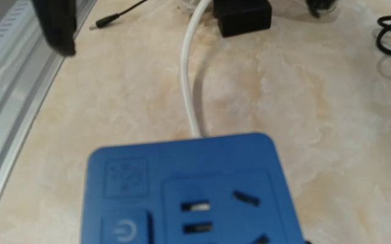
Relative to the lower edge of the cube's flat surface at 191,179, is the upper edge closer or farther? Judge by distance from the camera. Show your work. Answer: Normal (right, down, forward): [0.01, -0.60, -0.80]
Result: farther
